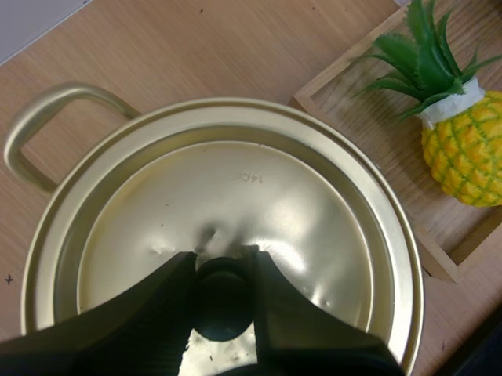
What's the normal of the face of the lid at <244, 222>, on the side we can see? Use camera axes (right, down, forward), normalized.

(0.01, -0.10, -0.99)

